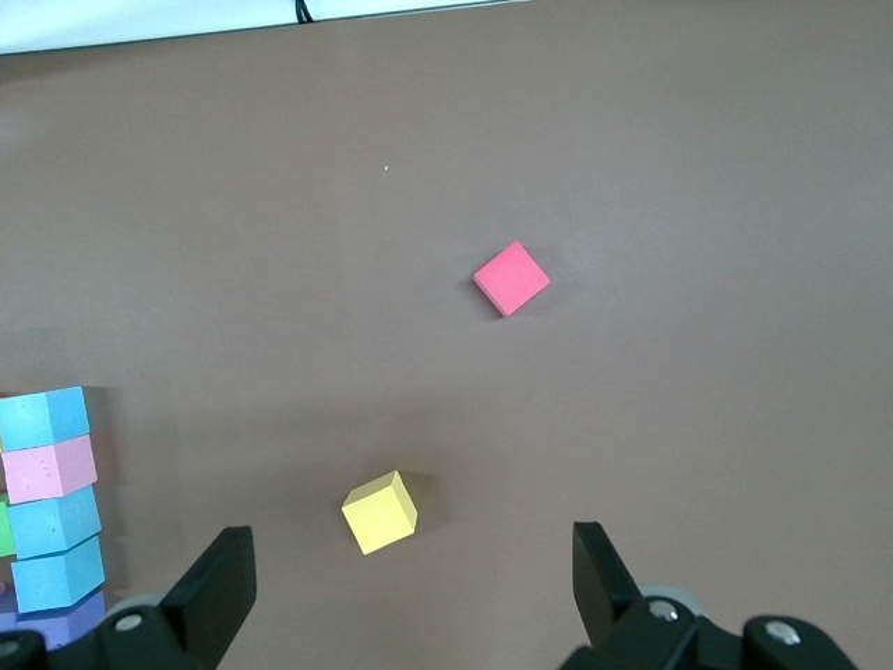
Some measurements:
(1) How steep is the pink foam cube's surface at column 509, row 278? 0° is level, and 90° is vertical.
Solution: 2°.
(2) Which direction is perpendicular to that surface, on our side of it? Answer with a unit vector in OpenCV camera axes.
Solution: [-0.03, 0.00, -1.00]
